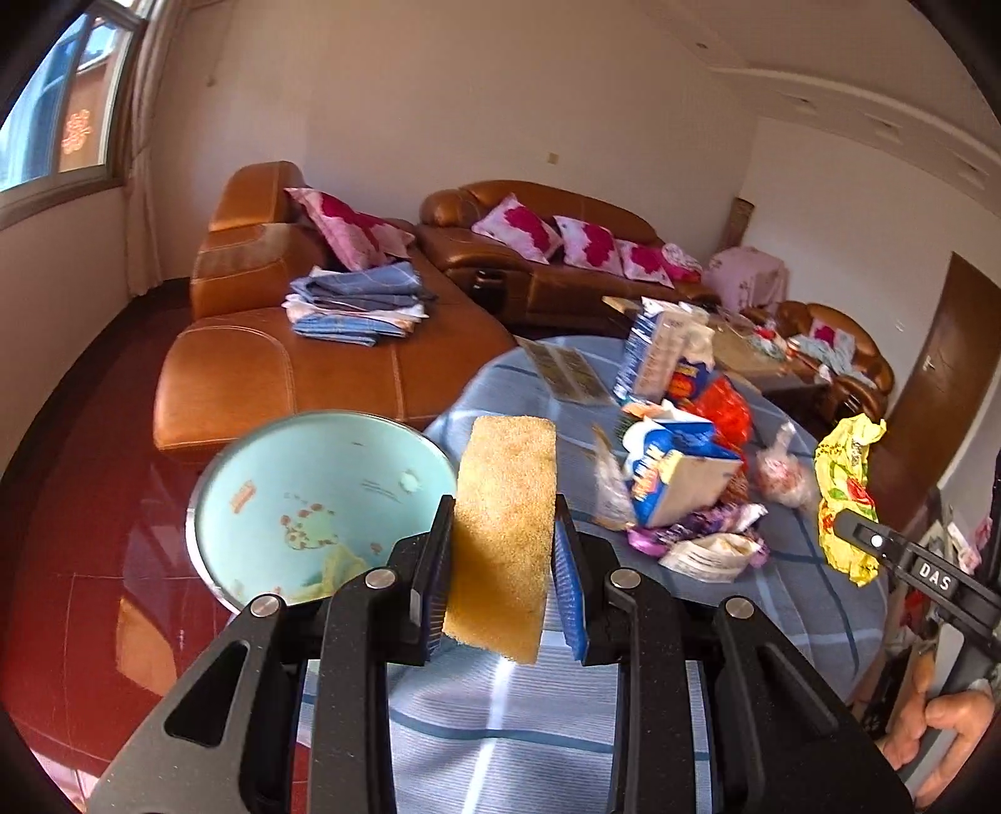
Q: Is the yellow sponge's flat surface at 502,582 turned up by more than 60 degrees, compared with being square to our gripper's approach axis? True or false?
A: False
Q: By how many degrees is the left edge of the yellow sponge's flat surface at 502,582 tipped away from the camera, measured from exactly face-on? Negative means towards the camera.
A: 2
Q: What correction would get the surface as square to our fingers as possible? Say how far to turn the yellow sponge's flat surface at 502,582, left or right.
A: Turn it 4 degrees right
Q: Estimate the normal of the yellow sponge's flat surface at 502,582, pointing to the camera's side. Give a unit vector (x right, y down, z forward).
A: [-0.04, -0.38, -0.92]
